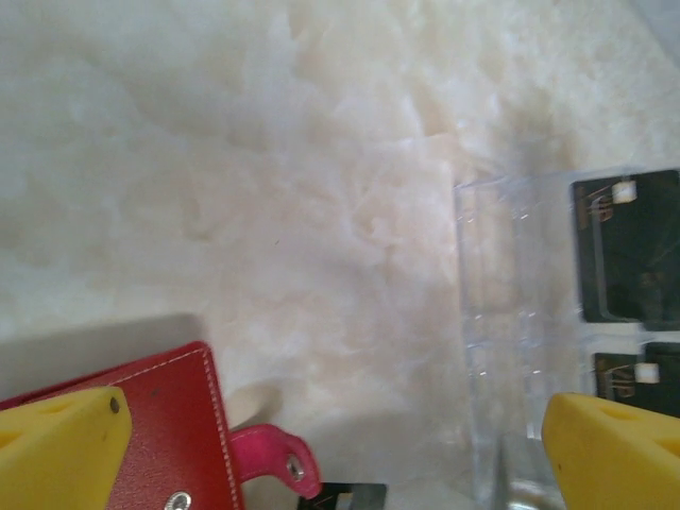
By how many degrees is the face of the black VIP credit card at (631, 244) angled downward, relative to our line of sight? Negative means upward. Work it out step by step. Normal (right, down, forward): (-0.42, 0.02, -0.91)
Result: 0
